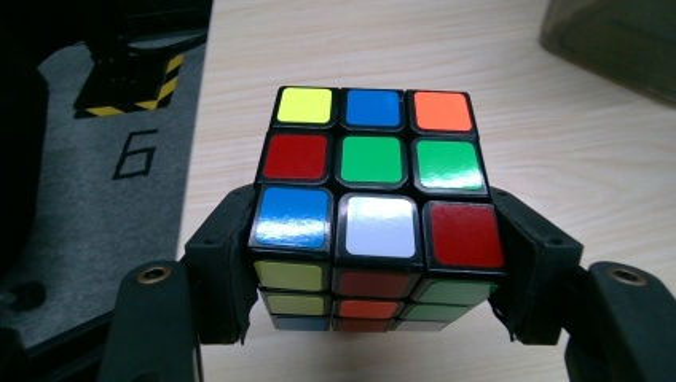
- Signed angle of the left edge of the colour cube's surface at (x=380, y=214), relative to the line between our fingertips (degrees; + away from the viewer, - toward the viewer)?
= -1
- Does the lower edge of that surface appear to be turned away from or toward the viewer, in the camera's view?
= toward
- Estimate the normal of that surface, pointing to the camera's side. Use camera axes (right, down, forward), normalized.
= (0.02, -0.54, -0.84)
